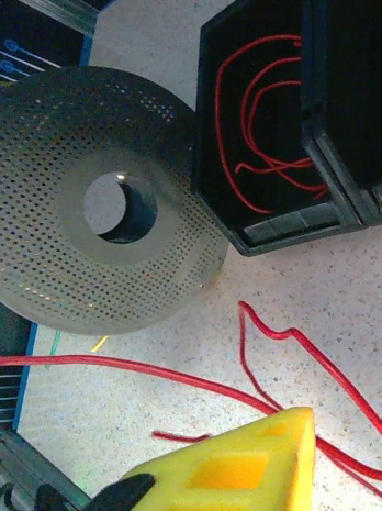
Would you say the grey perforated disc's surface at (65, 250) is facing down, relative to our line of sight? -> yes
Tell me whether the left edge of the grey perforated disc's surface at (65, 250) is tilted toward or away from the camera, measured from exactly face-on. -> toward
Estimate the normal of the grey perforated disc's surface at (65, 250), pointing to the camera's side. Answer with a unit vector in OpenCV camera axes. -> [0.49, 0.15, -0.86]
